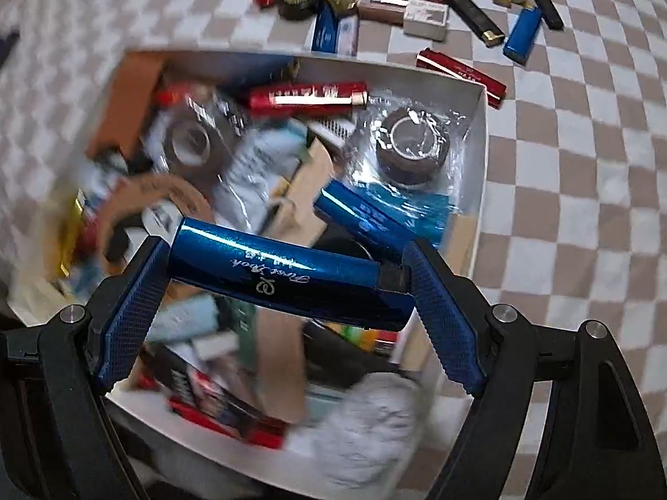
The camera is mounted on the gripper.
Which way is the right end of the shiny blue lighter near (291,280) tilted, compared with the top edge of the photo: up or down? Down.
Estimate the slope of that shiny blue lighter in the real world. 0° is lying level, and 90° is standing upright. 7 degrees.
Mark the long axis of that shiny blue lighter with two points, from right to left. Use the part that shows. (413,304) and (171,245)
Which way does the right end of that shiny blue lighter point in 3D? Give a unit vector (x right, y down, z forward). x=0.98, y=0.22, z=0.02
